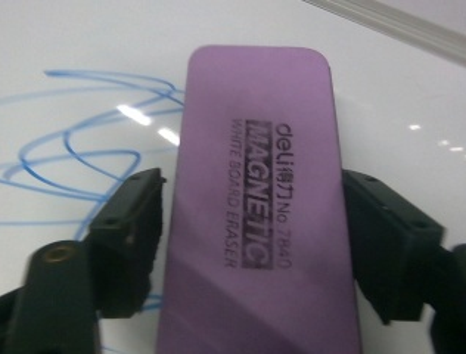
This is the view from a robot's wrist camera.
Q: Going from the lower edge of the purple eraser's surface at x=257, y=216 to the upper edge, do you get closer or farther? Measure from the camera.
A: farther
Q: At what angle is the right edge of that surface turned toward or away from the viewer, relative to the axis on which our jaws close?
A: toward by 4 deg
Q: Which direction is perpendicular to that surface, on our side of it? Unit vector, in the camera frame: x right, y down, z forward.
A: [-0.02, -0.34, -0.94]
